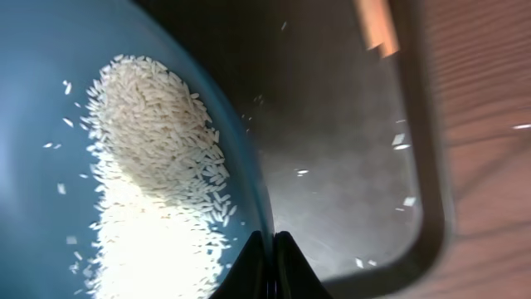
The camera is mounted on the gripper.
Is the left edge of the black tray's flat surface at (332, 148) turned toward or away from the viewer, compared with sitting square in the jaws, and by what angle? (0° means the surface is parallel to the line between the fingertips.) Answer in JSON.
{"direction": "toward", "degrees": 1}
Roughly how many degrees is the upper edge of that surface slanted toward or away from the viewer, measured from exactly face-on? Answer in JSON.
{"direction": "toward", "degrees": 7}
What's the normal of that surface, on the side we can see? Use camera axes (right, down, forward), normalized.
(0.02, 0.12, -0.99)
